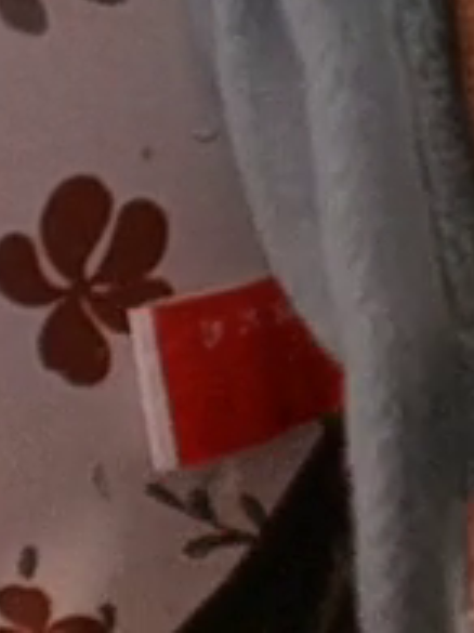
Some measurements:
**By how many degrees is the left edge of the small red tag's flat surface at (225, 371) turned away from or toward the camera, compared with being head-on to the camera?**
23° toward the camera

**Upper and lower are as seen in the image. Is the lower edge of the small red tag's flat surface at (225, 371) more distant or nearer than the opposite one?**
more distant

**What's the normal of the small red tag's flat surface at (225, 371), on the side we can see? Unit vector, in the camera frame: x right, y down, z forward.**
x=0.38, y=0.28, z=-0.88

